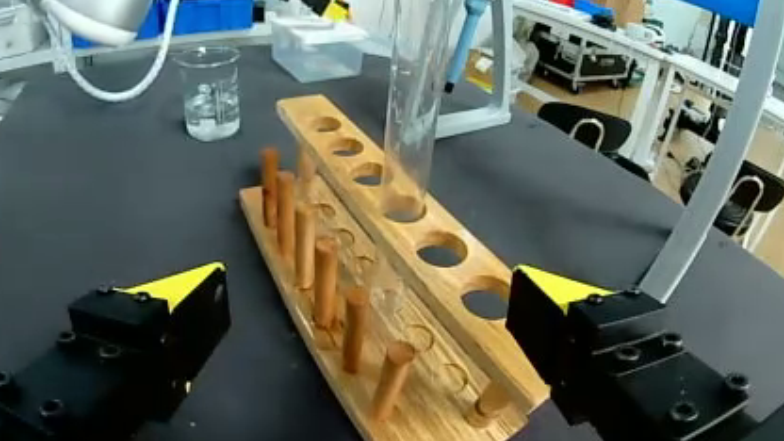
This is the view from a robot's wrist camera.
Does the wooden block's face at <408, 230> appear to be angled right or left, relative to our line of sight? Right.
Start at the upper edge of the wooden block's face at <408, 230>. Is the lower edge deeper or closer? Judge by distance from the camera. Closer.
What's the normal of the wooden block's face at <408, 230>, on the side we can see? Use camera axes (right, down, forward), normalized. [0.09, -0.75, -0.65]
